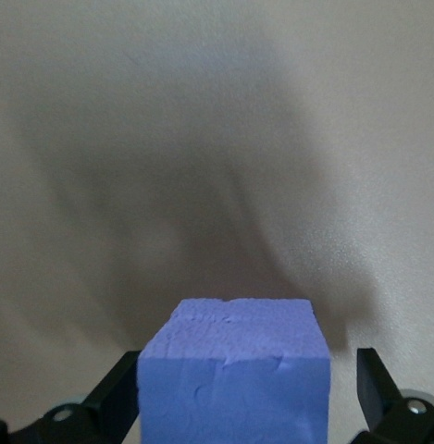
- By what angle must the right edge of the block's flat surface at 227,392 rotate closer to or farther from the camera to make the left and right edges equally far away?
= Turn it 7° farther from the camera
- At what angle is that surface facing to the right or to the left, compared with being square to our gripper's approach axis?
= 0°
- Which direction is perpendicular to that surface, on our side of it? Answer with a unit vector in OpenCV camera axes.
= [-0.15, 0.03, -0.99]
